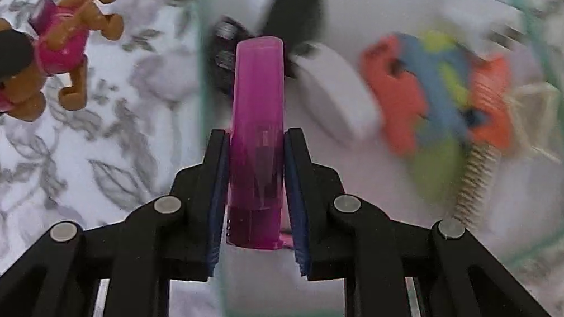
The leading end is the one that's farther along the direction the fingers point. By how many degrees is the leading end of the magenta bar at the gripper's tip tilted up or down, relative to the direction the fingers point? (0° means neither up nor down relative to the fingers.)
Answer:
Up by 50°.
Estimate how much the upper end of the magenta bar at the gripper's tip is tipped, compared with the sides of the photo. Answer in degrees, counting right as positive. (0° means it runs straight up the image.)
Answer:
4
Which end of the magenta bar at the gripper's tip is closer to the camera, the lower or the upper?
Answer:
The lower end.
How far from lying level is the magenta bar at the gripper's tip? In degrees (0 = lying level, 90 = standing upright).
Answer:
2°.
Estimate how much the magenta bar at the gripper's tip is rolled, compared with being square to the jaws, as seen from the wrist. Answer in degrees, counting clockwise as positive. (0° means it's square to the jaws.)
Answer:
5
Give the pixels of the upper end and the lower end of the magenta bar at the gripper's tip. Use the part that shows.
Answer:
(263,36) and (249,249)
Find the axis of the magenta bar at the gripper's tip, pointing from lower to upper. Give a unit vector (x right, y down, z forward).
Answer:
x=0.05, y=-0.99, z=0.13
